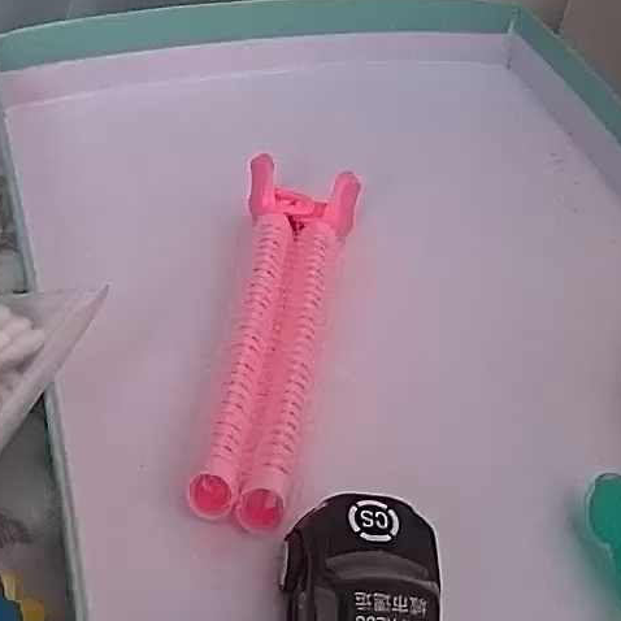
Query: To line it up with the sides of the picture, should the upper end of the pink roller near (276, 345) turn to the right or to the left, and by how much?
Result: turn it 11 deg to the left
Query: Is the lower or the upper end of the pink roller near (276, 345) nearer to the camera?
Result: the lower end
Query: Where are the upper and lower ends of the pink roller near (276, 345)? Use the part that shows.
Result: (304, 163) and (235, 526)
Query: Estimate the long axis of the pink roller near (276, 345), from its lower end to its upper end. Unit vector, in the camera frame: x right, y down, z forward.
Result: [0.13, -0.72, 0.68]
